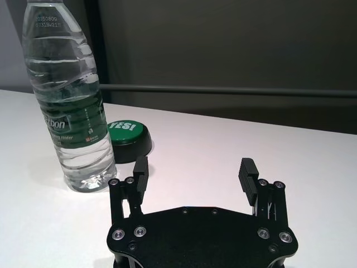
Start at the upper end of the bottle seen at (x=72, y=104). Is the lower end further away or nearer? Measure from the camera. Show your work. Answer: Ends: lower (x=97, y=190); upper (x=42, y=0)
Axis, upper to lower (right, down, forward): [0.02, 0.86, 0.51]
Result: further away
